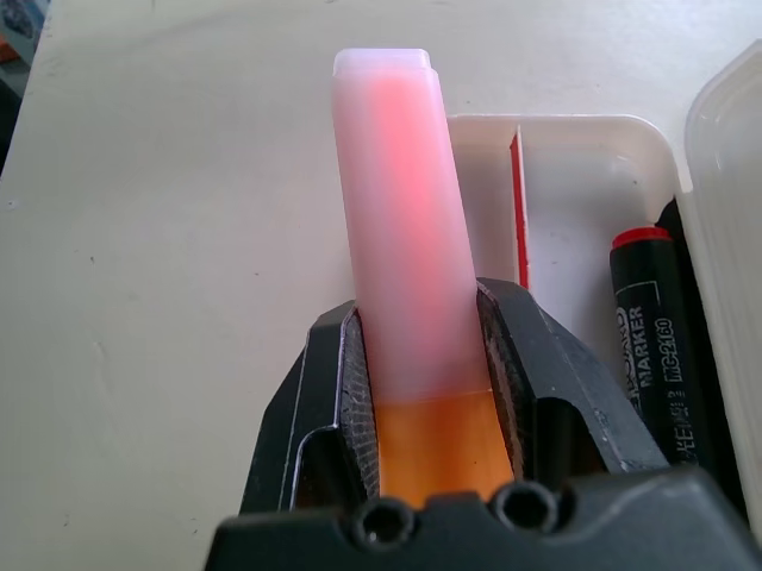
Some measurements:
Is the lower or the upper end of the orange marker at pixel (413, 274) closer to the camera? lower
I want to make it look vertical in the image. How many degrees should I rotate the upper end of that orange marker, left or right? turn it right by 9°
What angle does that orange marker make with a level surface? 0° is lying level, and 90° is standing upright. 14°
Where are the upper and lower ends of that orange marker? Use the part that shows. (378, 44) and (448, 501)
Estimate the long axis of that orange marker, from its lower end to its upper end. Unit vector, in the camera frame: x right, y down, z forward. x=-0.14, y=-0.98, z=0.17
